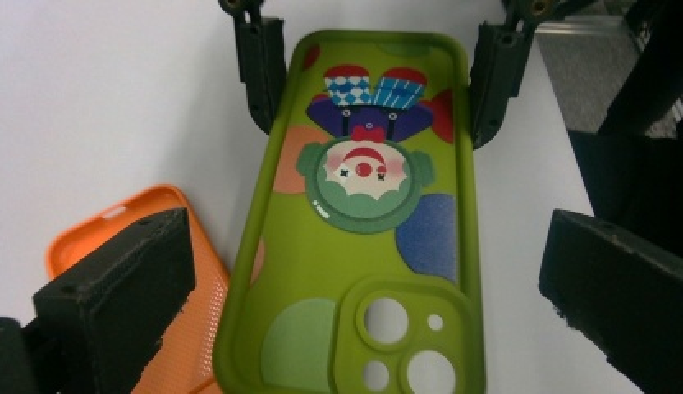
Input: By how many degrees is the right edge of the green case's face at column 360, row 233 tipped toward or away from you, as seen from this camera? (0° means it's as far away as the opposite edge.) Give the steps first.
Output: Normal (right, down, forward): x=-0.05, y=-0.46, z=-0.88
Result: 0°
